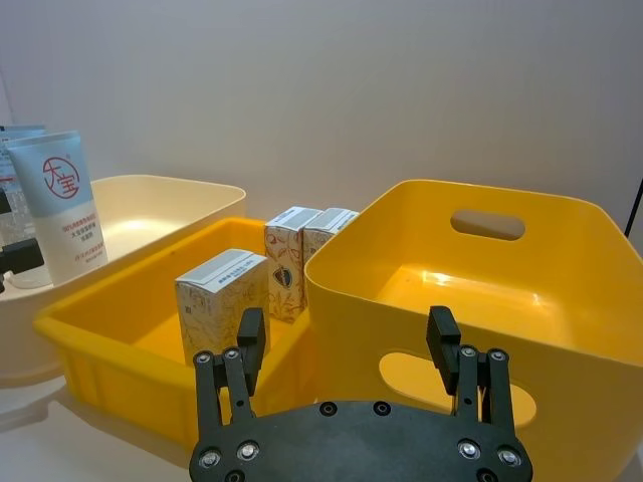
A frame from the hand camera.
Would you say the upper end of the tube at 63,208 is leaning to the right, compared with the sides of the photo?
Nope
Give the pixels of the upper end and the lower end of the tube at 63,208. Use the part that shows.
44,133 and 81,278
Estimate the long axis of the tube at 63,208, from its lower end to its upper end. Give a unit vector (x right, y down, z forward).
(-0.10, -0.97, -0.22)
